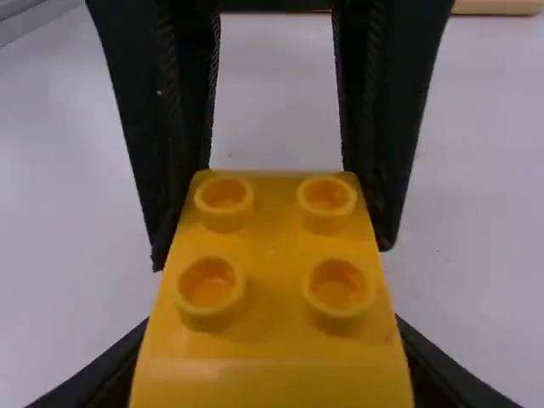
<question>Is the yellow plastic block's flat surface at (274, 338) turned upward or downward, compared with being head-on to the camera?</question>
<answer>up</answer>
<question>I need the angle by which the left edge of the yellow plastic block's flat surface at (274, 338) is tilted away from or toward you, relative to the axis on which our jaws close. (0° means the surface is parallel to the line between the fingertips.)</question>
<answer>toward by 1 degree</answer>
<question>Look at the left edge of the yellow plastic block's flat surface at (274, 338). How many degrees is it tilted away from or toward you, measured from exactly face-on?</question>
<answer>toward by 1 degree</answer>
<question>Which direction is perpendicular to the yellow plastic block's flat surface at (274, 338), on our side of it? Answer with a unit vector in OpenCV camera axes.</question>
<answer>(0.00, -0.56, -0.83)</answer>
